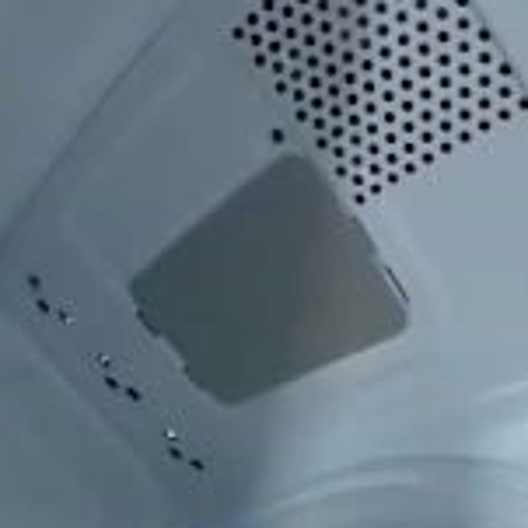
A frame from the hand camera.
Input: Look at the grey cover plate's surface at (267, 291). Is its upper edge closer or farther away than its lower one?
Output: Closer.
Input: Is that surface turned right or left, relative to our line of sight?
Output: Left.
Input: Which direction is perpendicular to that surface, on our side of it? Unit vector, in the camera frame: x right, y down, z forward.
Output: [-0.40, 0.41, -0.82]
